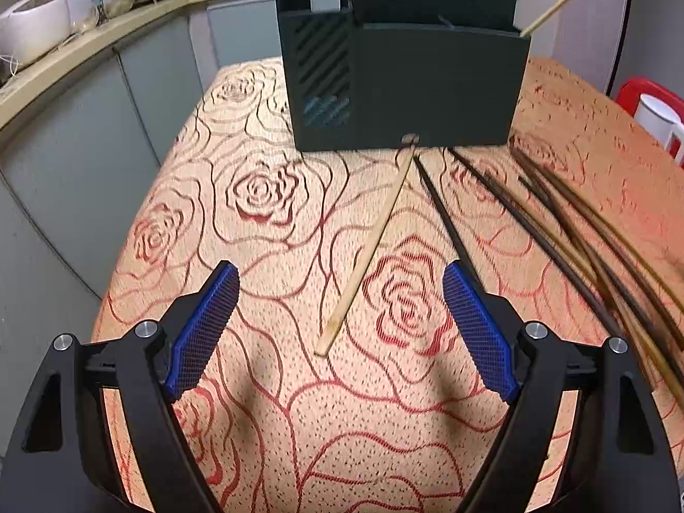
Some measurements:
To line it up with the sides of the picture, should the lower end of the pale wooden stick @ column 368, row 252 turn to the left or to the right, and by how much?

Turn it 25 degrees right.

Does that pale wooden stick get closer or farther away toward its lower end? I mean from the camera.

Closer.

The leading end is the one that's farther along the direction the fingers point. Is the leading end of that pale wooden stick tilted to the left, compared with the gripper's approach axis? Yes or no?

No.

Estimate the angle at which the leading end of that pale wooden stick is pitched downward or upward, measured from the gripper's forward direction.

26 degrees up.

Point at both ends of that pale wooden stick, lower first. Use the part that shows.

column 318, row 356 and column 414, row 145

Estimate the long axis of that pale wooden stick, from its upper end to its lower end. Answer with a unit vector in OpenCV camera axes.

x=-0.39, y=0.75, z=-0.54

